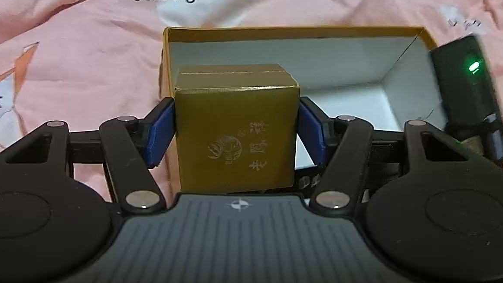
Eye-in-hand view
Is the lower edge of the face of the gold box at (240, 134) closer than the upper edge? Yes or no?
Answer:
No
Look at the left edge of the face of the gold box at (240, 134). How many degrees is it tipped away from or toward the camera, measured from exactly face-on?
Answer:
5° toward
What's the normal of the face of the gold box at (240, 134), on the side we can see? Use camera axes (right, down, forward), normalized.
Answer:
x=0.11, y=0.40, z=-0.91
